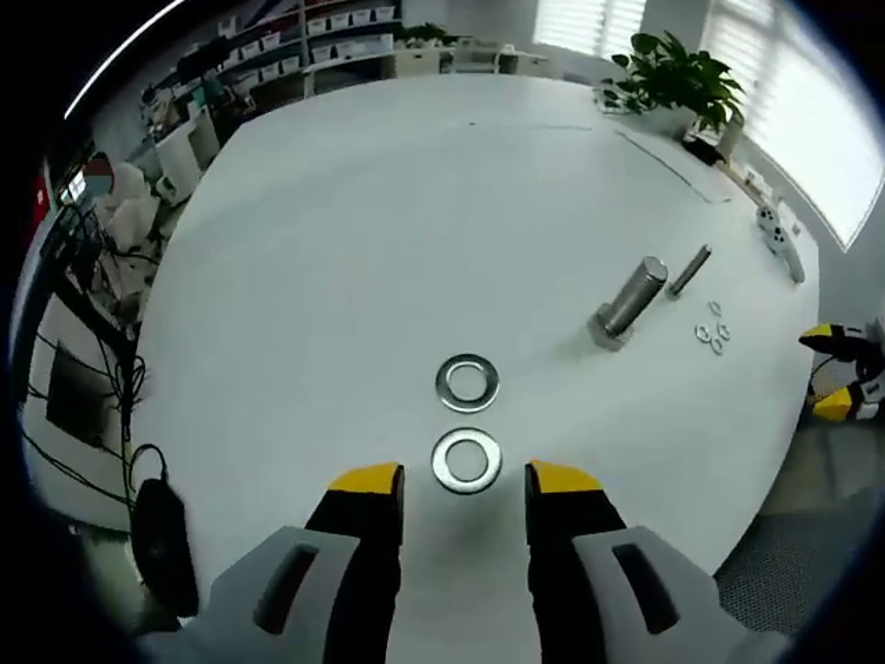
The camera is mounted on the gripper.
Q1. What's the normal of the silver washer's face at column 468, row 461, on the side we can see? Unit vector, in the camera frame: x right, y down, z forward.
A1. x=-0.02, y=-0.50, z=-0.87

